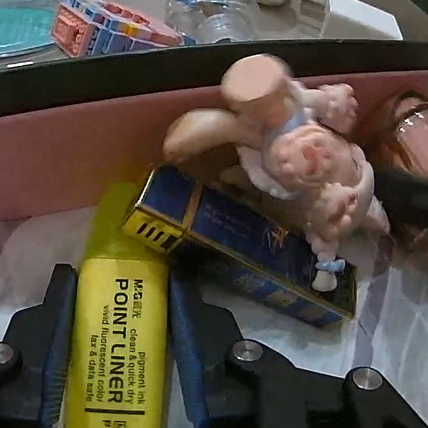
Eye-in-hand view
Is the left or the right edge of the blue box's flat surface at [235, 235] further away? right
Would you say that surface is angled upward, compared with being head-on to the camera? yes
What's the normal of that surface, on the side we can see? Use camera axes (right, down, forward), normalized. [0.48, -0.37, -0.79]
